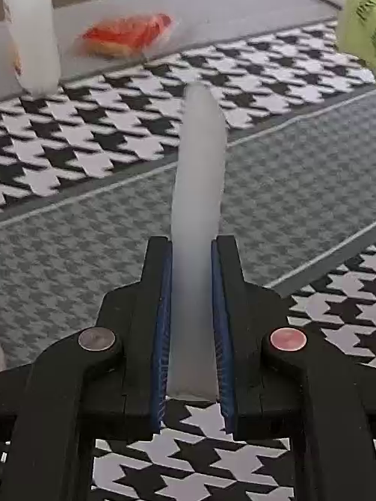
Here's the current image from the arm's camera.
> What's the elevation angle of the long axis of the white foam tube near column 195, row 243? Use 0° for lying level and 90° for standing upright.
12 degrees.
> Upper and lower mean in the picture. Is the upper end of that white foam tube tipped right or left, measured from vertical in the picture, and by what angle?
Right by 3 degrees.
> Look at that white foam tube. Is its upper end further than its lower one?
Yes.
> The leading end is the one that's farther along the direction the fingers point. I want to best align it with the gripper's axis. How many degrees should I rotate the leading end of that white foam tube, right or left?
Turn it left by 4 degrees.
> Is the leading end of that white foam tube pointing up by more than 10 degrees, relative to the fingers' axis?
Yes.
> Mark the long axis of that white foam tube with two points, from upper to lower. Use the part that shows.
column 204, row 84 and column 186, row 400
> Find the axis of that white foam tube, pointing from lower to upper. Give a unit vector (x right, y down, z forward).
(0.06, -0.90, 0.43)
